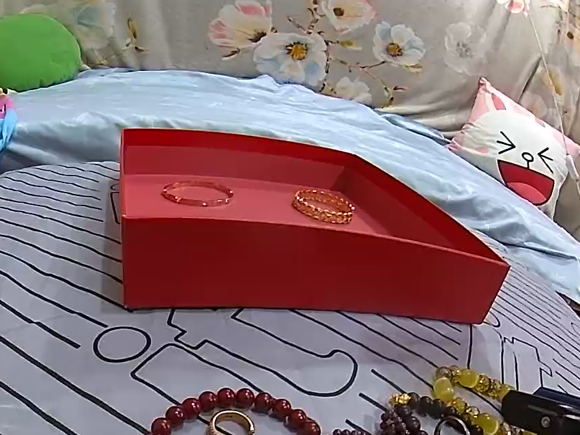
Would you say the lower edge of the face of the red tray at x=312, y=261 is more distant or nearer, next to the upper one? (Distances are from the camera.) More distant
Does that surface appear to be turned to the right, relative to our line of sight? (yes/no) Yes
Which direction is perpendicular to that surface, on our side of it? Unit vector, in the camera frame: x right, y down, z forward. x=0.31, y=0.41, z=-0.86
